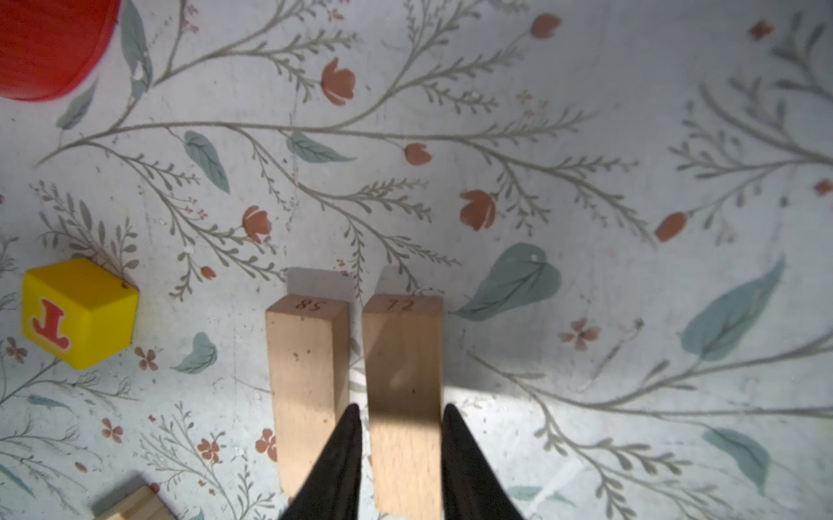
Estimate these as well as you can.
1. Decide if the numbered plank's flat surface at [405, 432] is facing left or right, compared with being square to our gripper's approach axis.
left
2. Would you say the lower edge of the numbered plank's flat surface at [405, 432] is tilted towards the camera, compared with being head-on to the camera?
no
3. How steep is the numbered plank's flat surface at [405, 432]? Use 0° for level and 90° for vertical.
2°
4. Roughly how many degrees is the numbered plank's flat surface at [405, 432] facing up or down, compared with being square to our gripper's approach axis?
up by 14°
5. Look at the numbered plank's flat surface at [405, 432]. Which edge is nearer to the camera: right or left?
right
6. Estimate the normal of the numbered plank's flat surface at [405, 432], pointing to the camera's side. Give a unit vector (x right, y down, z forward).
x=-0.14, y=0.24, z=-0.96
